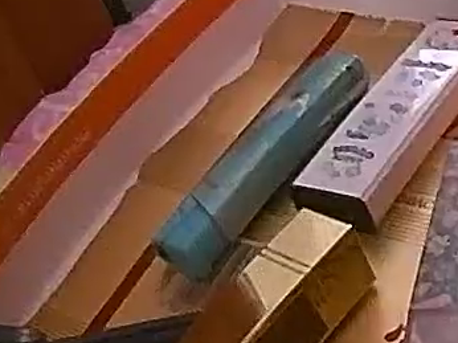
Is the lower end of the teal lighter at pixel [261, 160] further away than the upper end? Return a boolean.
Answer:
false
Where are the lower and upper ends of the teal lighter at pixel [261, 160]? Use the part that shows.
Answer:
[171, 267] and [358, 59]
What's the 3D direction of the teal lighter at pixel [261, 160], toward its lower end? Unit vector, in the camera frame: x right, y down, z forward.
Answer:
[-0.63, 0.67, -0.40]
